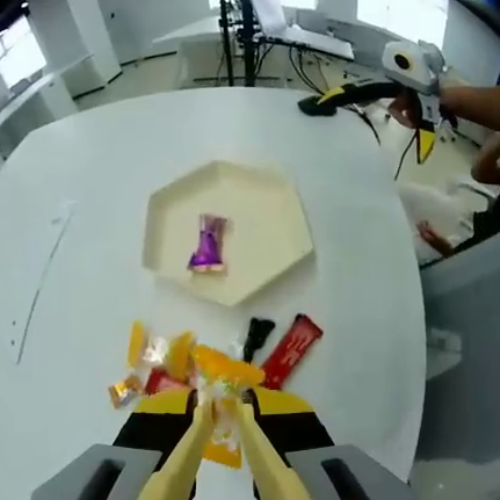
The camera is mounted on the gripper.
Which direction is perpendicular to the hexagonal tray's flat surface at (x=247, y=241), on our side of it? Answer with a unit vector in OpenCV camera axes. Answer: [0.00, -0.51, -0.86]
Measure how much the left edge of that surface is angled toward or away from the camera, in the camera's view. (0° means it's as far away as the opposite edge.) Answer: 0 degrees
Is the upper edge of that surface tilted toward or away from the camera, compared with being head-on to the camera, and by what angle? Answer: Away by 32 degrees
